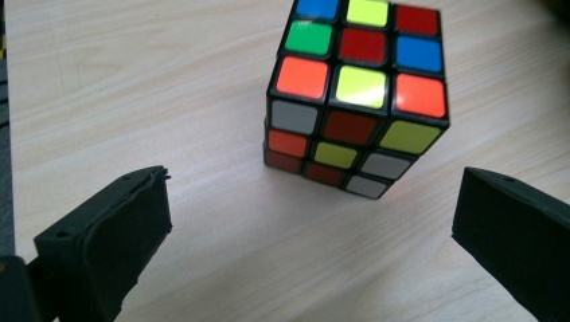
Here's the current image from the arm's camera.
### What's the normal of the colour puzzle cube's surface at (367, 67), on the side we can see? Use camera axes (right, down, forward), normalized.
[0.01, -0.45, -0.89]

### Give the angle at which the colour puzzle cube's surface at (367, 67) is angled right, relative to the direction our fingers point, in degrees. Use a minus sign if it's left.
1

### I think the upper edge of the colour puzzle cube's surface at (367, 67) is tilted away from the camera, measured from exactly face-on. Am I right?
yep

